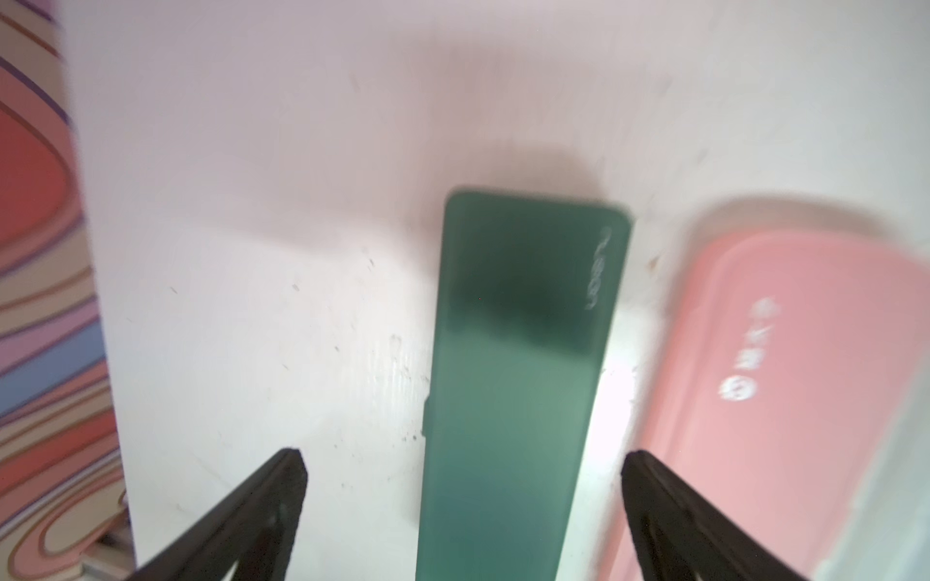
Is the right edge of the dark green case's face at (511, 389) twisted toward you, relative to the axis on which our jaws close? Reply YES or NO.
YES
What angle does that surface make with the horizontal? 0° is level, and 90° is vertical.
0°
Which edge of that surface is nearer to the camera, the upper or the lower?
The upper edge
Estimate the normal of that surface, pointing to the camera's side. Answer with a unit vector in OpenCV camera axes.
[-0.19, 0.25, -0.95]
